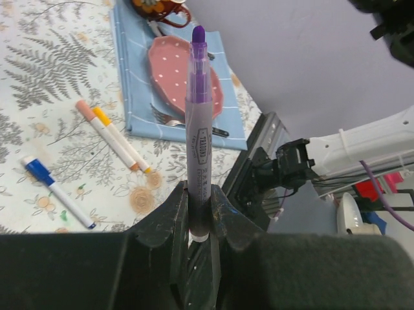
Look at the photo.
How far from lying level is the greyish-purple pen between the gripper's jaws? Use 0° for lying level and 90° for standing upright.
39 degrees

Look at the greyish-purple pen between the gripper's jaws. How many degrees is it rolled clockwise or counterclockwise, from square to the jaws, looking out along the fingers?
0 degrees

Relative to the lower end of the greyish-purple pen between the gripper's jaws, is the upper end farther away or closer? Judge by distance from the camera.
closer

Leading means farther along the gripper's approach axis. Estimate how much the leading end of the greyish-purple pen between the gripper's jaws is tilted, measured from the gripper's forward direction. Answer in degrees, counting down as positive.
-72

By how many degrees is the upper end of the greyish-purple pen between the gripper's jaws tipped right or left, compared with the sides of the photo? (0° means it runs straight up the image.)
0 degrees

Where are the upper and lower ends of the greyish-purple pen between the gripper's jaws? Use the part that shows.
(198, 26) and (200, 241)

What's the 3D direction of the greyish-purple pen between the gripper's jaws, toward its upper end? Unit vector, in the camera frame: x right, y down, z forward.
x=0.01, y=-0.85, z=-0.52

